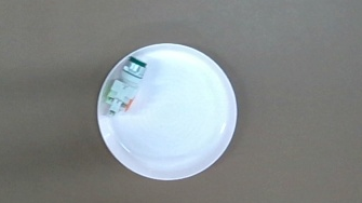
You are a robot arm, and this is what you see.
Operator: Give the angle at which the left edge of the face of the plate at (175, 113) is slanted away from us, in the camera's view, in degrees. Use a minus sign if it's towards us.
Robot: 1
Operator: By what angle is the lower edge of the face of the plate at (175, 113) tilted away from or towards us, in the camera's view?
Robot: 10 deg away
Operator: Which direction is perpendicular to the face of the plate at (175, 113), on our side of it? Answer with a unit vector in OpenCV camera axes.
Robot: (0.00, 0.15, -0.99)
